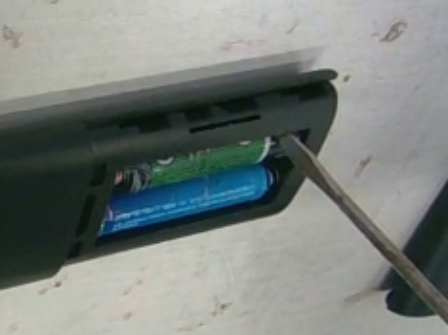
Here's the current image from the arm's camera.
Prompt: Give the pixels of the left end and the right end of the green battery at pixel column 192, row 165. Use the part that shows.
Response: column 116, row 182 and column 273, row 147

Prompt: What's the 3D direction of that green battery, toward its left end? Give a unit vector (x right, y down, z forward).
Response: (-0.74, 0.19, -0.65)

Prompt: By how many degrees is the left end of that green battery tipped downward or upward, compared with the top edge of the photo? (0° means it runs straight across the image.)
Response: 13 degrees down

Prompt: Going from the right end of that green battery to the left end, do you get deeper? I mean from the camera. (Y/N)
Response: N

